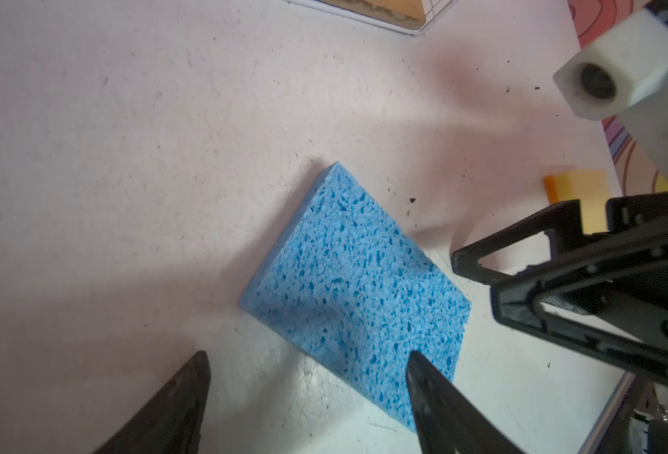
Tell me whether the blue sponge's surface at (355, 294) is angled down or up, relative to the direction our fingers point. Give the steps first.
Normal (right, down, forward): x=0.56, y=-0.15, z=-0.82
Fingers: x=-0.11, y=-0.46, z=0.88
Result: up
